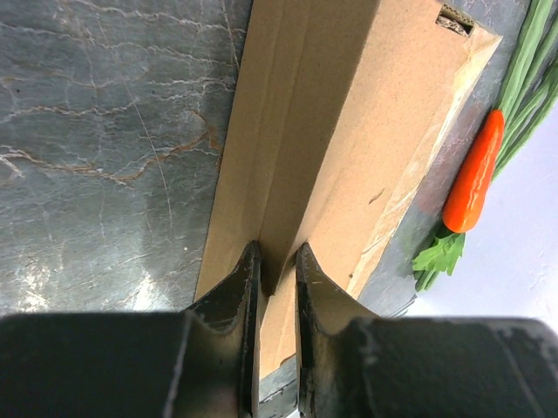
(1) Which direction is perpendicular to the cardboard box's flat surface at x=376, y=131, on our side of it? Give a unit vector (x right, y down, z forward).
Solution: (0.65, 0.55, -0.52)
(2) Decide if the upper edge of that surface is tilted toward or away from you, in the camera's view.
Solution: Toward me
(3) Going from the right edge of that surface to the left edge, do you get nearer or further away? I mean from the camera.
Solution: Nearer
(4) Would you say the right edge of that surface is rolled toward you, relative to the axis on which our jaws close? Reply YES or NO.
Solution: NO
